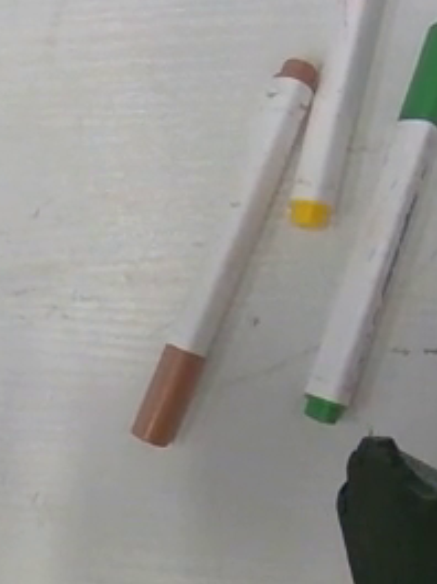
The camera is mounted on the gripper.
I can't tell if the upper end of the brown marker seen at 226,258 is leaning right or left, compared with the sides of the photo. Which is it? Right
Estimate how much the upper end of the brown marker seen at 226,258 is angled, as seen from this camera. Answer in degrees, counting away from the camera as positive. 5
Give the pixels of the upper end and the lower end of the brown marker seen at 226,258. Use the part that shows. 309,63 and 149,443
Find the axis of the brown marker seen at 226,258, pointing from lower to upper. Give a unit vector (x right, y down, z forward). [0.38, -0.92, 0.04]
